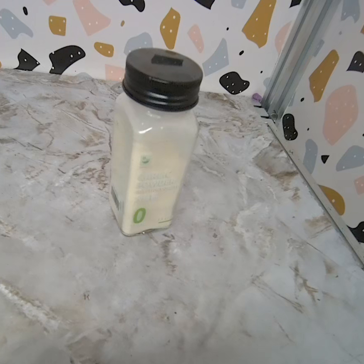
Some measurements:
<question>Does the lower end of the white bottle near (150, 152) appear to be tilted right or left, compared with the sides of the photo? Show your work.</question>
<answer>Ends: lower (137, 237); upper (166, 50)
Result: Left.</answer>
